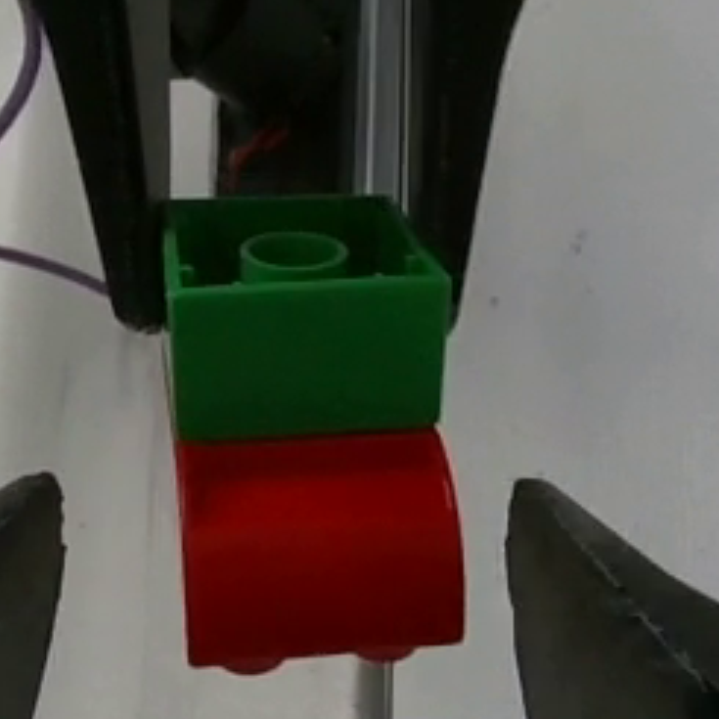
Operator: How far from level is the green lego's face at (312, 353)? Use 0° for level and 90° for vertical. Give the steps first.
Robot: Normal (right, down, forward): (0.17, 0.48, -0.86)
Up: (-0.63, -0.32, -0.70)
Result: 70 degrees
